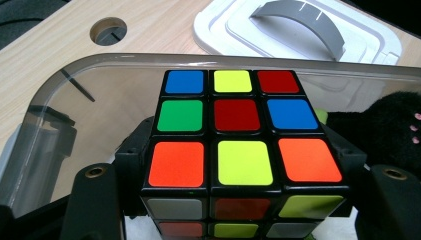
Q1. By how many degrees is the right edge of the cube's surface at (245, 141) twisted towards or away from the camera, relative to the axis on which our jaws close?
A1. 1 degree towards

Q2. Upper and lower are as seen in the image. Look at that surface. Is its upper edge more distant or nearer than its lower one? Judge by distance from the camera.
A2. more distant

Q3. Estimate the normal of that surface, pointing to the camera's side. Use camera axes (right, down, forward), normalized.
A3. [-0.01, -0.63, -0.78]

